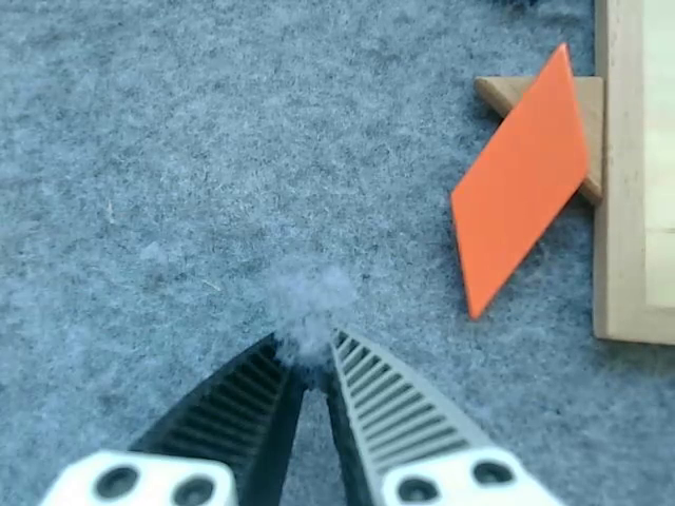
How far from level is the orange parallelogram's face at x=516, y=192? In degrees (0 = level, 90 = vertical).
15°
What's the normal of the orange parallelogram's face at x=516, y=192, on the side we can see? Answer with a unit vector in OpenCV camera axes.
x=-0.30, y=-0.02, z=-0.95
